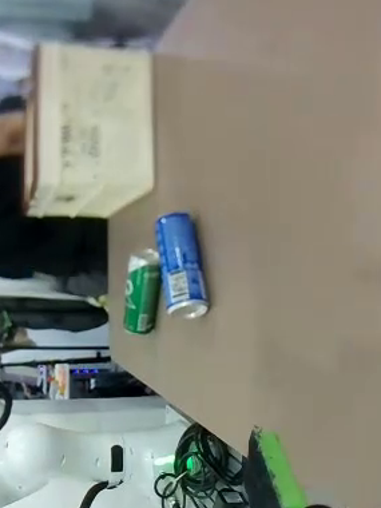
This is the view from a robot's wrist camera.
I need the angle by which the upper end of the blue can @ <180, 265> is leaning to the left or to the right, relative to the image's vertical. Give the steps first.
Ends: upper <172, 213>; lower <187, 318>
Result: left by 8 deg

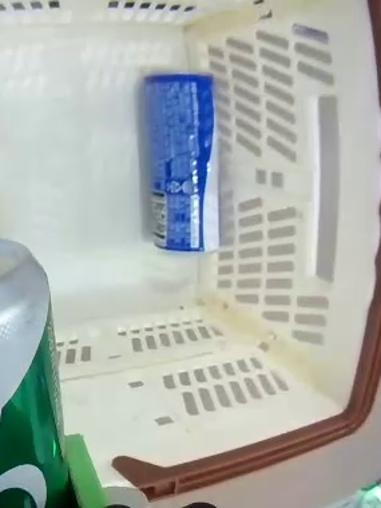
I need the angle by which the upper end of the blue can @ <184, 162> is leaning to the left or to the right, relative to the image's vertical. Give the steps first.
Ends: upper <174, 74>; lower <189, 251>
Result: left by 5 deg

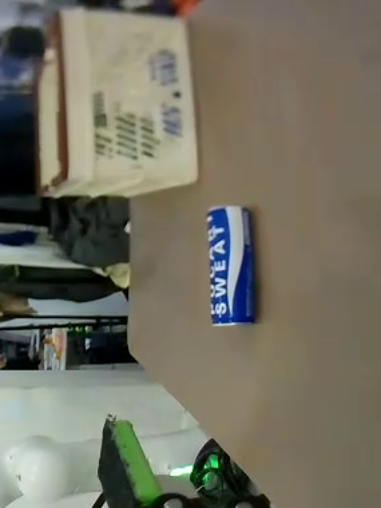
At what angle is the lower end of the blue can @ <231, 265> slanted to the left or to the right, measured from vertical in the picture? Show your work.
Ends: lower <233, 323>; upper <227, 206>
Result: right by 3 deg

